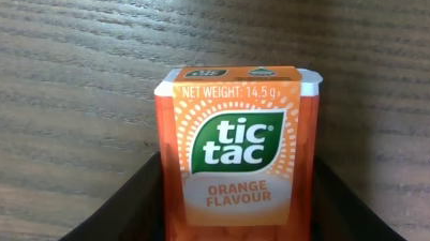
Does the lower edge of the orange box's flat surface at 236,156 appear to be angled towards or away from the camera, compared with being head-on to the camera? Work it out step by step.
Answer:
Normal (right, down, forward): (-0.04, 0.34, -0.94)
Result: Away.
